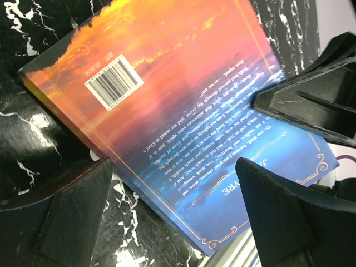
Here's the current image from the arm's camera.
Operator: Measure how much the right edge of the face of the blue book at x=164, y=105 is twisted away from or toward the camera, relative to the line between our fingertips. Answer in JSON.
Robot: {"direction": "away", "degrees": 13}
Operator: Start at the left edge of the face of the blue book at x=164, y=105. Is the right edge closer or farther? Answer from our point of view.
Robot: Farther.
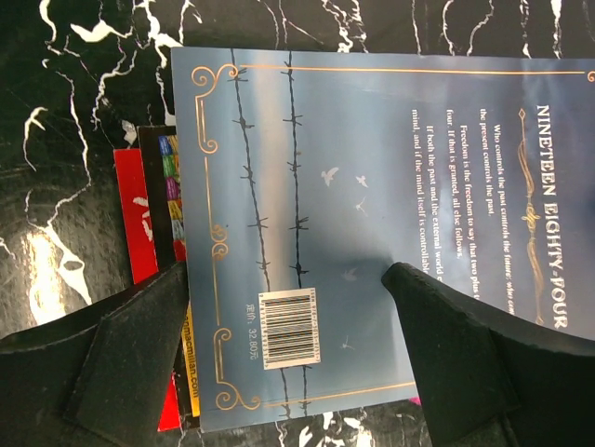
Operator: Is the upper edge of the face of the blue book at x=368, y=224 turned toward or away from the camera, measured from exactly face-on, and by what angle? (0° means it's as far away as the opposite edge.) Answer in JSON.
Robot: {"direction": "none", "degrees": 0}
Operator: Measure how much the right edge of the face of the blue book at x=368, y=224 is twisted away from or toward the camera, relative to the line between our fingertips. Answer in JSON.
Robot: {"direction": "away", "degrees": 11}
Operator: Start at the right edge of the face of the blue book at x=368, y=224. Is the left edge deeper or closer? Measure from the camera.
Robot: Closer.
